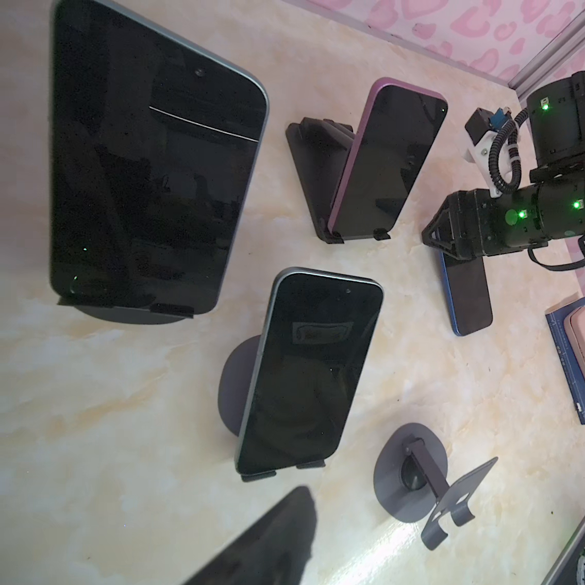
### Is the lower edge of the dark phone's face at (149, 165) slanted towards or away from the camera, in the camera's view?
Away from the camera

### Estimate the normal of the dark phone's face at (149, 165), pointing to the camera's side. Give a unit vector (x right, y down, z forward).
(0.07, 0.65, -0.76)

